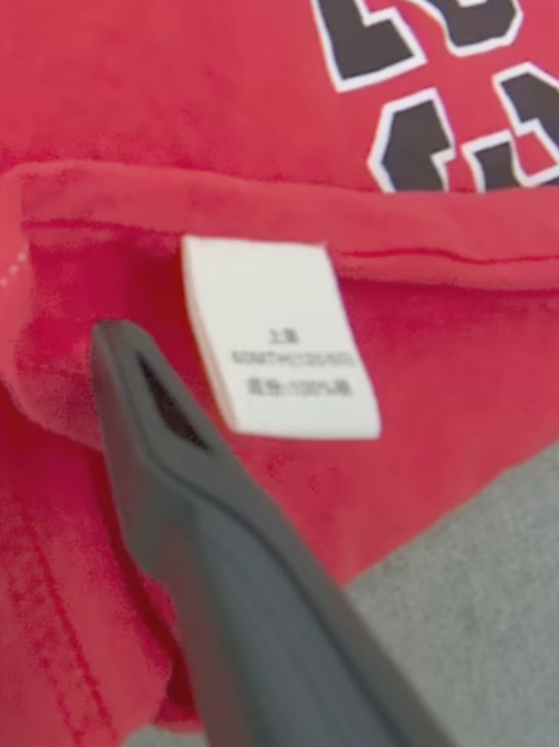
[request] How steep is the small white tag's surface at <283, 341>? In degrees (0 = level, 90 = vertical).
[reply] 18 degrees
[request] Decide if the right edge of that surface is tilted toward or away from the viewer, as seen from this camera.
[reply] away
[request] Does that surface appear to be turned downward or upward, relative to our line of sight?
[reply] up
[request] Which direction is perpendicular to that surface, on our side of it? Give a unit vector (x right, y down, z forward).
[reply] x=0.55, y=-0.41, z=-0.73
